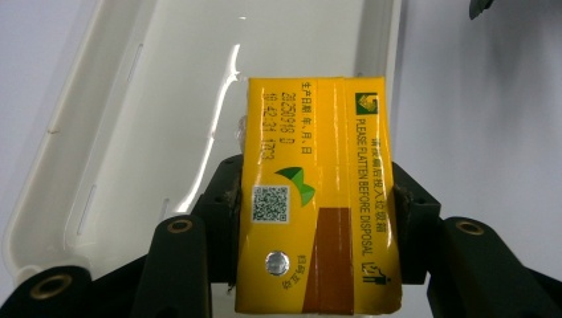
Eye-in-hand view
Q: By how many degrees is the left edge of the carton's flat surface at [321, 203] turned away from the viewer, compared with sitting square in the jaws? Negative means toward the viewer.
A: 2
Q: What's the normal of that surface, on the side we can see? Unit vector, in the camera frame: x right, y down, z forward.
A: [-0.03, -0.29, -0.96]
